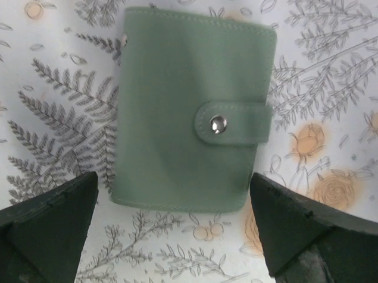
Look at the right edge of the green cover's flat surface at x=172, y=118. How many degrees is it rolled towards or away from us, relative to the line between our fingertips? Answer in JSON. {"direction": "away", "degrees": 2}
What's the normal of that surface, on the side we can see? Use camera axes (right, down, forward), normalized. [0.08, 0.18, -0.98]
